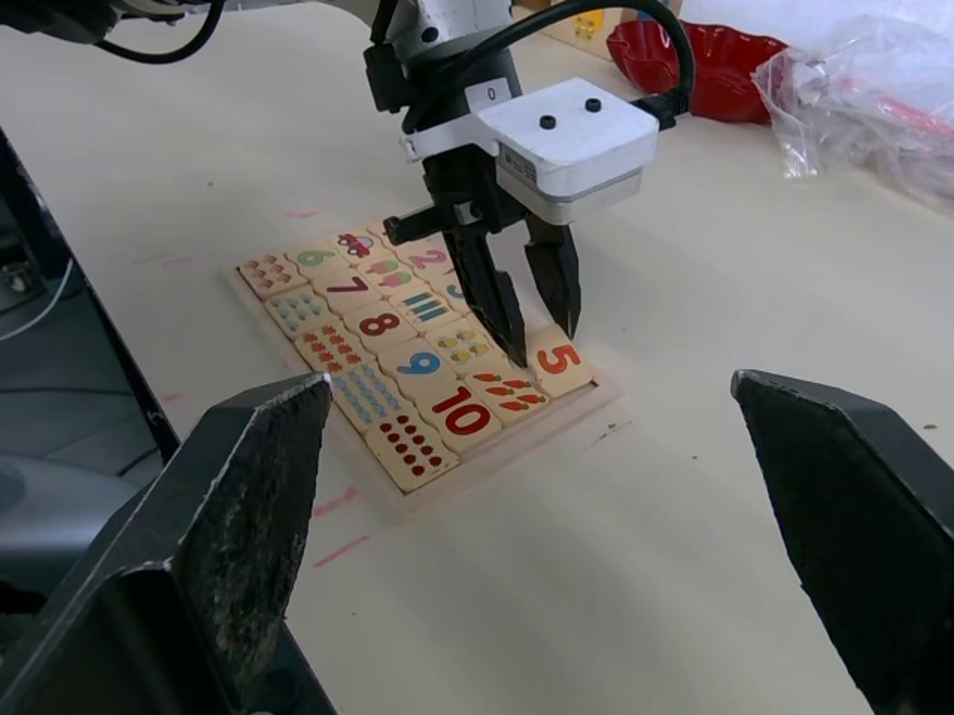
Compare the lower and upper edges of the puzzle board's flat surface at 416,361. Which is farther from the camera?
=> Upper
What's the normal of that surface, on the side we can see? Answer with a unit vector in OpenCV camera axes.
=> x=0.05, y=-0.72, z=-0.69
